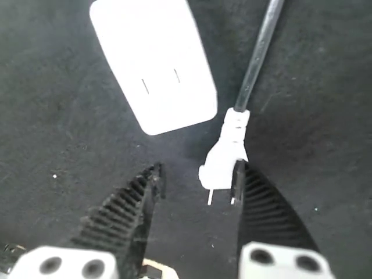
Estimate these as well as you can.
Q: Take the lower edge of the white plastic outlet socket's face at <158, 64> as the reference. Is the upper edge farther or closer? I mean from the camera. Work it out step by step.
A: Normal (right, down, forward): [-0.06, 0.51, -0.86]
Result: closer
